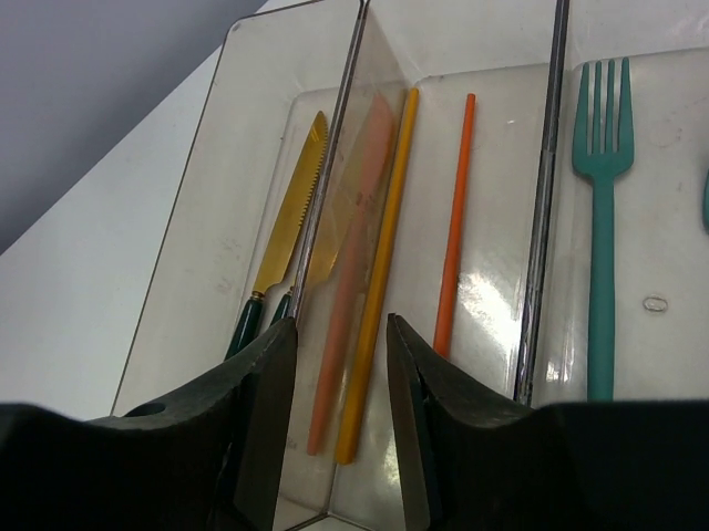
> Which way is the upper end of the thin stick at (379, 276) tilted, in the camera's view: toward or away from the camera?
Away.
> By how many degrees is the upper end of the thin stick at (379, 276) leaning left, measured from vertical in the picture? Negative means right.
-11
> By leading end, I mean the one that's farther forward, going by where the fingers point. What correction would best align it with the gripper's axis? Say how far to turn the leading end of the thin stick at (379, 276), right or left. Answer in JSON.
{"turn": "left", "degrees": 13}
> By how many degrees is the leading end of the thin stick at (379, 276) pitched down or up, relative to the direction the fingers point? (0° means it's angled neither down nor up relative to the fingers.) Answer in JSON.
{"direction": "up", "degrees": 26}
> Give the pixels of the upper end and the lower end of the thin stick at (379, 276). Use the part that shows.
(415, 88) and (343, 464)
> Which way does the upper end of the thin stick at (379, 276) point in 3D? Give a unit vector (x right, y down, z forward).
x=0.20, y=-0.95, z=0.24
